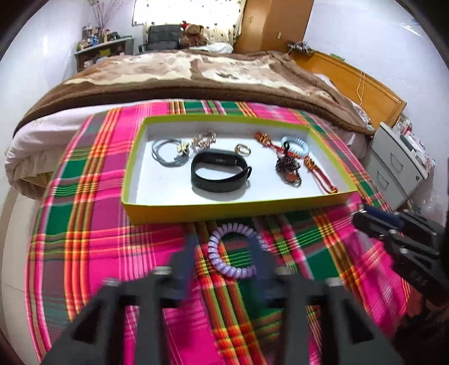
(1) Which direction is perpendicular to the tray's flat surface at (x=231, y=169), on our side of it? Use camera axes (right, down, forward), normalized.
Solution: (0.17, -0.64, -0.75)
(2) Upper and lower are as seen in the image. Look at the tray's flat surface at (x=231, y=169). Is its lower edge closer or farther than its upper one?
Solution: Closer
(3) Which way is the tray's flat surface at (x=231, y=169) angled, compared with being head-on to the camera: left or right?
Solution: Right
